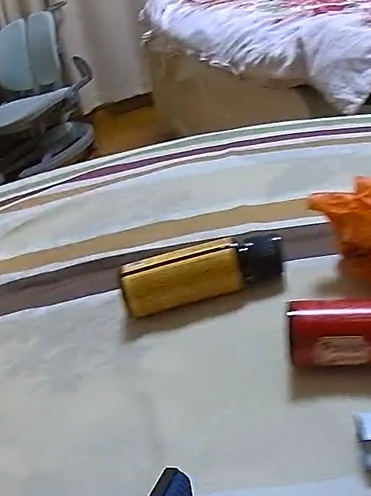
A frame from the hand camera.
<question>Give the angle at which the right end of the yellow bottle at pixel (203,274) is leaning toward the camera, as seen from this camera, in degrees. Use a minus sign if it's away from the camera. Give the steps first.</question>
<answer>Ends: right (284,251); left (122,298)
Axis, left to right (right, down, forward): x=0.96, y=-0.26, z=0.00
Result: -1</answer>
